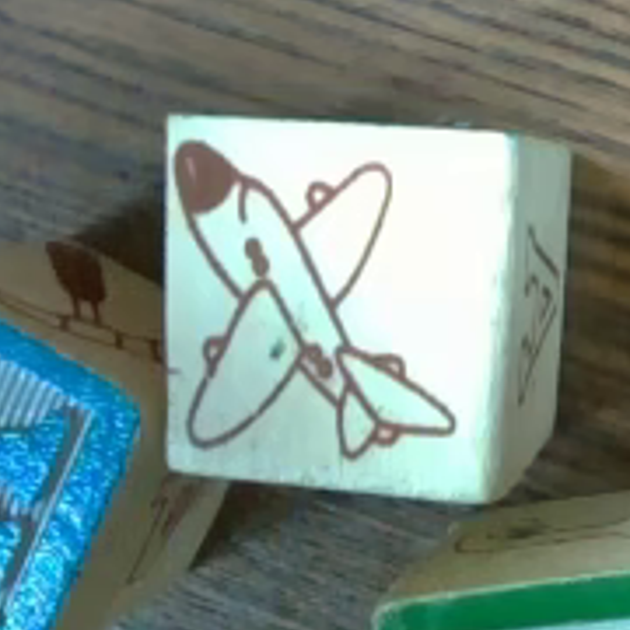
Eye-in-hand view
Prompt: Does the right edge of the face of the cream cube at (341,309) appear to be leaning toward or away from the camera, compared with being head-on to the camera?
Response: toward

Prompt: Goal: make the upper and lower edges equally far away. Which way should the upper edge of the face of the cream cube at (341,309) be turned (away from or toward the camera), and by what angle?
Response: turn it away from the camera by 7 deg

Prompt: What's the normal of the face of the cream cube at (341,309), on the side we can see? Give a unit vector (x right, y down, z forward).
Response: (-0.38, 0.12, -0.92)

